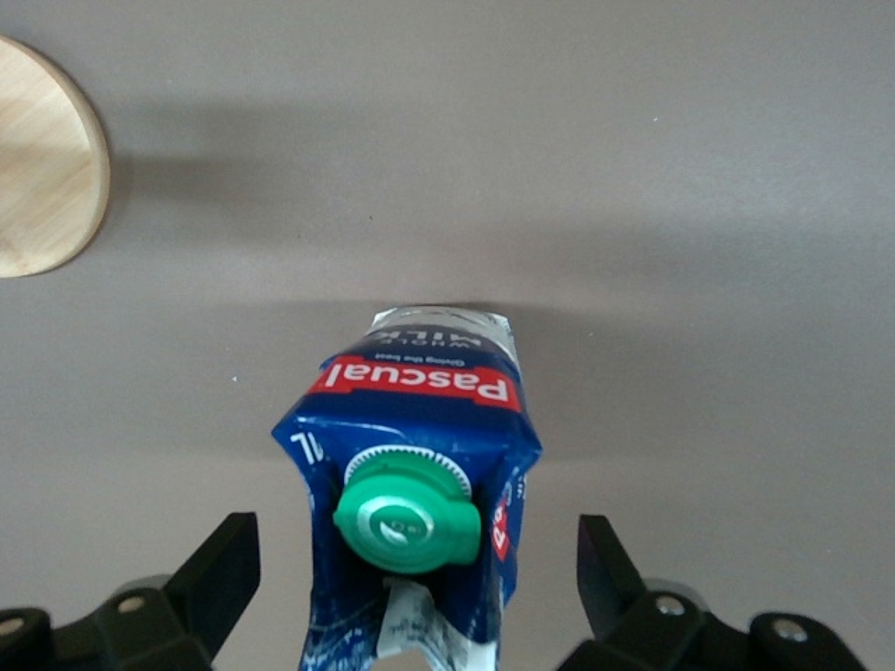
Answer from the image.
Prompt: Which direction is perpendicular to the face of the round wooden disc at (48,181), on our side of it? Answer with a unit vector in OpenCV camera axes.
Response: [0.03, 0.23, -0.97]

